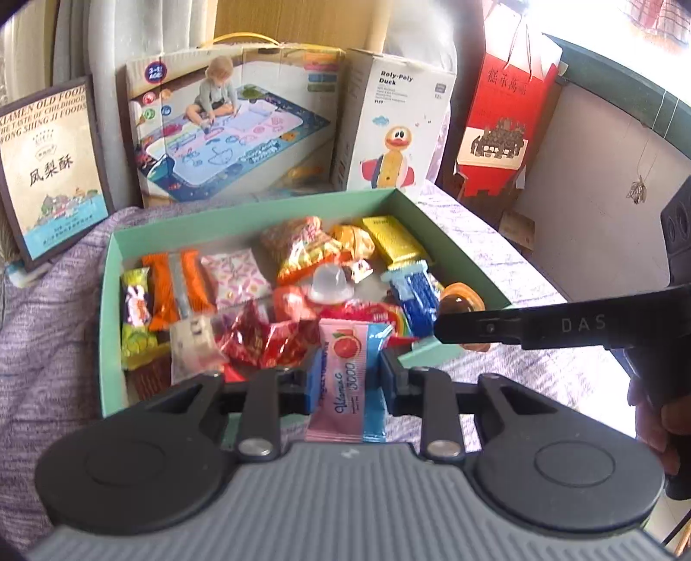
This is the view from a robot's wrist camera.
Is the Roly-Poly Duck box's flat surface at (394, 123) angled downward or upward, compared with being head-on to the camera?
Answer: Down
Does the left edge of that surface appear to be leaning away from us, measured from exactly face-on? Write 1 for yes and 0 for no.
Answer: 0
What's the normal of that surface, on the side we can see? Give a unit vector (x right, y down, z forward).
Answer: (0.28, 0.72, -0.64)
